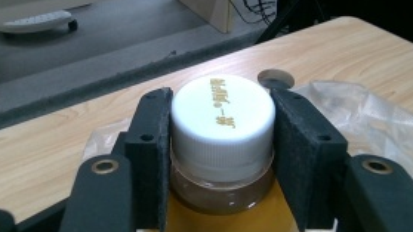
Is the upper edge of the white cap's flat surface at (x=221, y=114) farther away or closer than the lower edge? Farther away.
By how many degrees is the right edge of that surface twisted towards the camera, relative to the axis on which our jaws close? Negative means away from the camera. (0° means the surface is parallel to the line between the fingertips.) -1
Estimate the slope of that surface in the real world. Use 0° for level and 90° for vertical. 2 degrees.
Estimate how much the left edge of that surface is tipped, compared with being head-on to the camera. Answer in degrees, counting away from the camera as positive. -7
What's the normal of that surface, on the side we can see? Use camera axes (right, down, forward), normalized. (0.05, -0.73, -0.68)
